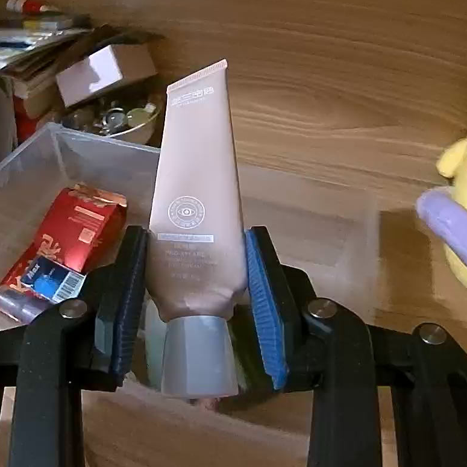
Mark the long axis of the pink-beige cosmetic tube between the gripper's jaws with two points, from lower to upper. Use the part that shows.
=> (193, 398) and (197, 60)
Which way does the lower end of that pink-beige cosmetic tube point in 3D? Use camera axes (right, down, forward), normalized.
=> [0.05, 0.86, -0.51]
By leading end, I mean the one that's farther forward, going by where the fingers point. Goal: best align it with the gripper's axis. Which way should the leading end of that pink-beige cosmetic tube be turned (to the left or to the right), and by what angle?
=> turn it left by 1°
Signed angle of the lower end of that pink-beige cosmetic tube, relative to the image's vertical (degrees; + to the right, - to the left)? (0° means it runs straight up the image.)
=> -1
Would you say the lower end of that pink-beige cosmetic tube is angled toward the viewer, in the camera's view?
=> yep
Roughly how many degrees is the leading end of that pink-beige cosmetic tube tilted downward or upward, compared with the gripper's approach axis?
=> up by 31°
